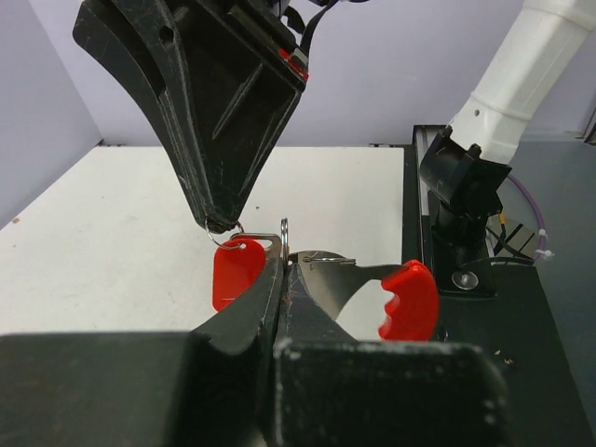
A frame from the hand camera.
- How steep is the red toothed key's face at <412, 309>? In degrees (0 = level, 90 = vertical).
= 65°
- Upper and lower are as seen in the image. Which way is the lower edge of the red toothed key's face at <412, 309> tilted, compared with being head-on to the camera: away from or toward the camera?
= away
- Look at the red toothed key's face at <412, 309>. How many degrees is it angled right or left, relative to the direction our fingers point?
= left by 8°
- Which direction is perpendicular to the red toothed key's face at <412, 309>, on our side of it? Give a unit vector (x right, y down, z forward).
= [-0.12, 0.29, -0.95]
